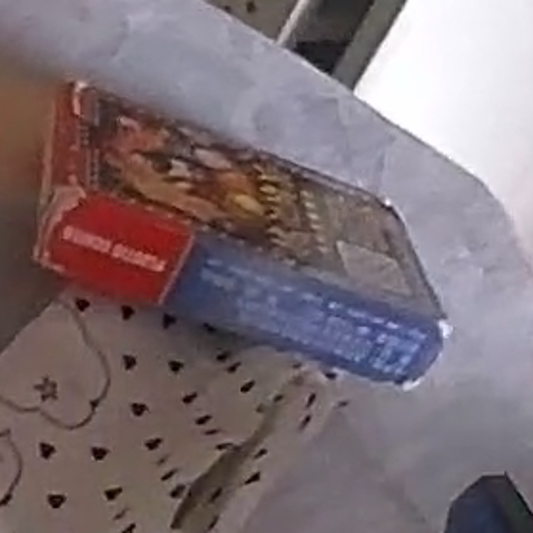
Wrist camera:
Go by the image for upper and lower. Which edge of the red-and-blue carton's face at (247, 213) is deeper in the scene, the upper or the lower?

the upper edge

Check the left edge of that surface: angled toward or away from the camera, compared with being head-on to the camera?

toward the camera

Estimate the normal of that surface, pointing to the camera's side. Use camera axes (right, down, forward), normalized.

[0.46, -0.79, -0.41]

